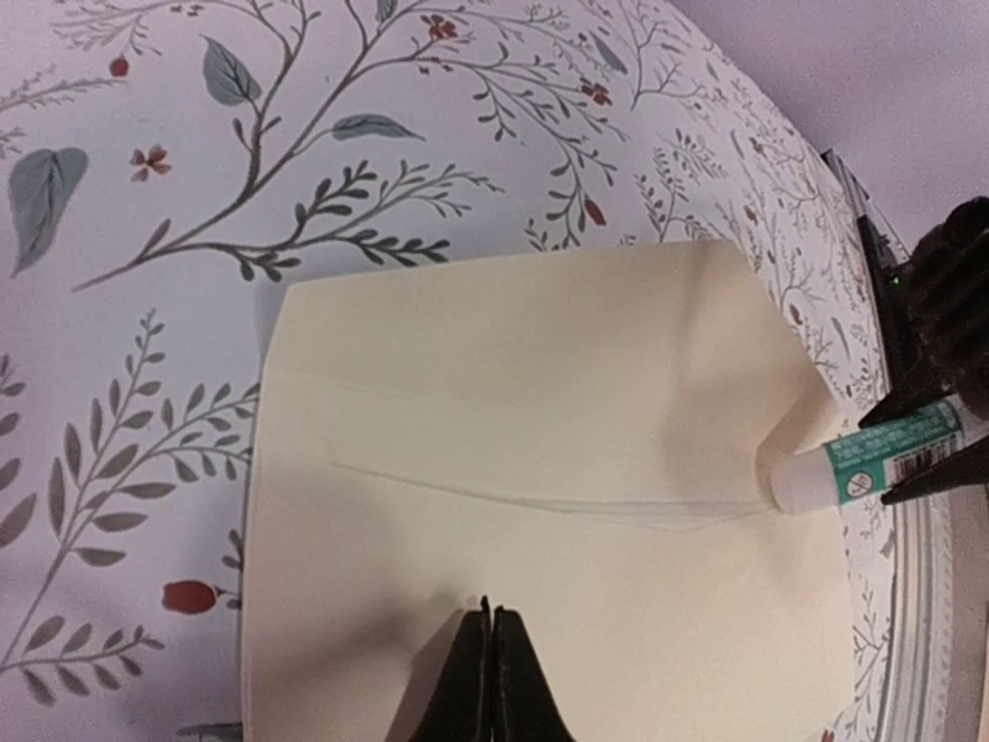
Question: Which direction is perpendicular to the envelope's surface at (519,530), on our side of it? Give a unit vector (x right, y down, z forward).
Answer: (0.49, -0.33, -0.81)

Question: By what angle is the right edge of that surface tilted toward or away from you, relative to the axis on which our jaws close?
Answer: away by 29°

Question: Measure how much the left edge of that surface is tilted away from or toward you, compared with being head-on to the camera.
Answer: toward by 32°

